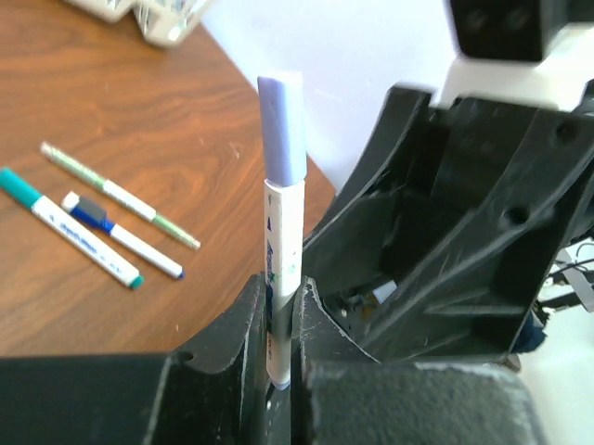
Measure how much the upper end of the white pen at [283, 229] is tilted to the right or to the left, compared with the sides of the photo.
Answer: 1° right
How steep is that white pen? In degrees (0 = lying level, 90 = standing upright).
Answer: 44°
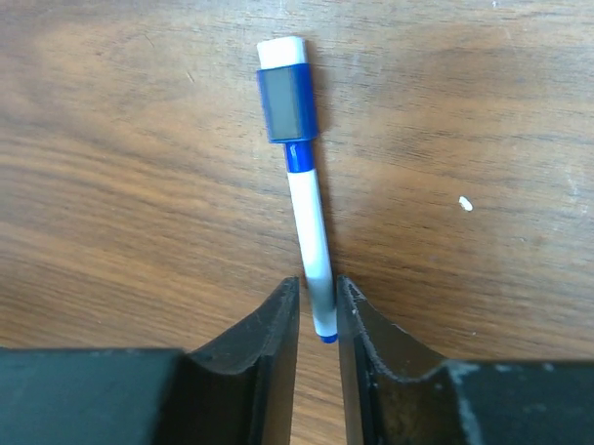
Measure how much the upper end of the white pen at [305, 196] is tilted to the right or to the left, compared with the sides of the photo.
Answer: 9° left
